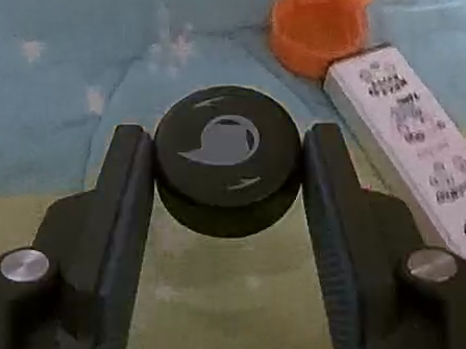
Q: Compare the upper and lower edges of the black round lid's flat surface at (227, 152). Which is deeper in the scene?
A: the upper edge
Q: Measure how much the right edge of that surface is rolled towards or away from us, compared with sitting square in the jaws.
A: 1° away from us
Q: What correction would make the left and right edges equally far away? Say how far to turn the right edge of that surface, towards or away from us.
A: turn it 2° towards us
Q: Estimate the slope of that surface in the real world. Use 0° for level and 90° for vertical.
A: 9°
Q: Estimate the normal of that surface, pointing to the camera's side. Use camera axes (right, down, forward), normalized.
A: [0.03, -0.41, -0.91]
